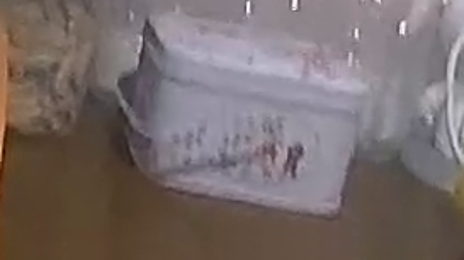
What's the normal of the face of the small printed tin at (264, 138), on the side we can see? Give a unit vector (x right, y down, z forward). (0.25, 0.32, -0.91)
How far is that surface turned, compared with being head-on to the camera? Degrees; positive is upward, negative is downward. -20
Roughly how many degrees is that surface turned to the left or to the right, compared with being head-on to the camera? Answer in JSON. {"direction": "right", "degrees": 17}
